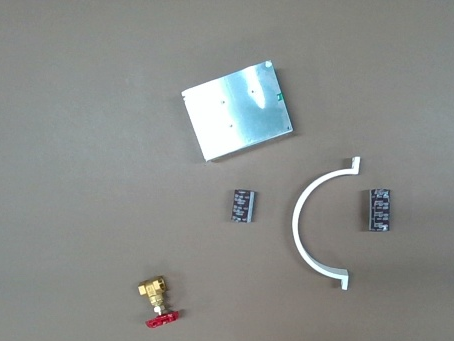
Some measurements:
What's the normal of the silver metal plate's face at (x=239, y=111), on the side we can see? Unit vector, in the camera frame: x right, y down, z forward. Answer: [-0.11, 0.01, -0.99]
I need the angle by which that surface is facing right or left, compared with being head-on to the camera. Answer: left by 4°
